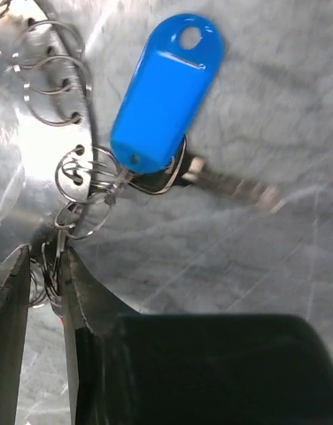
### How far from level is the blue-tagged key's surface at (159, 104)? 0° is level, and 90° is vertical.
2°

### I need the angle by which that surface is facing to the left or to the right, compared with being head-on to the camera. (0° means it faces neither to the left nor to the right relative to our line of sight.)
left by 6°

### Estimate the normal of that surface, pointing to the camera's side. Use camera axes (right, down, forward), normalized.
[-0.09, 0.40, -0.91]

